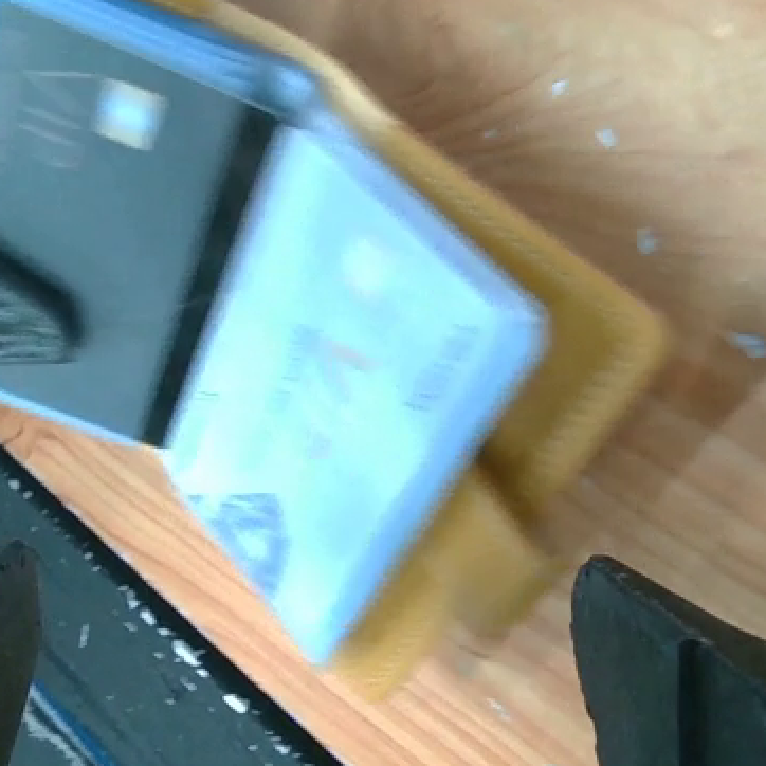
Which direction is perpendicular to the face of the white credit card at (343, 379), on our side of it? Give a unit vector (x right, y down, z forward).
(-0.71, 0.14, -0.69)
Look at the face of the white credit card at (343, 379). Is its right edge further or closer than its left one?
Closer.
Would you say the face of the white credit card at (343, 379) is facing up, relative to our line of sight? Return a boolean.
False
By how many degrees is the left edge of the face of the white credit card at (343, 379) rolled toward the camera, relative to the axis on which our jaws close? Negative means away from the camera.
-47
